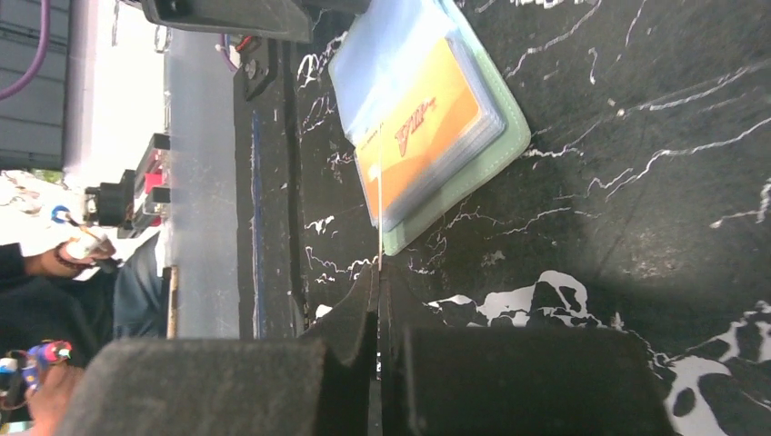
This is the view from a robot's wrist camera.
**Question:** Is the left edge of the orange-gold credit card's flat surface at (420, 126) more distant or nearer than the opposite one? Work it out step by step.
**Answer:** Normal (right, down, forward): (-0.80, -0.12, -0.58)
Result: more distant

